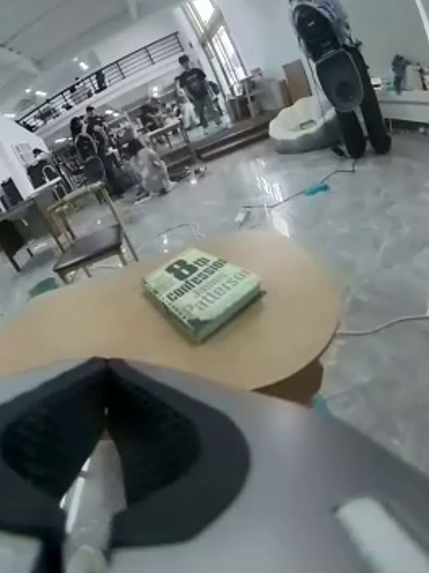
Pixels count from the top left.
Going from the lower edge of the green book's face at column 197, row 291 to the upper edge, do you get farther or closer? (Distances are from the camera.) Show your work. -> Normal (right, down, forward): (-0.24, -0.74, -0.63)
Result: Farther.
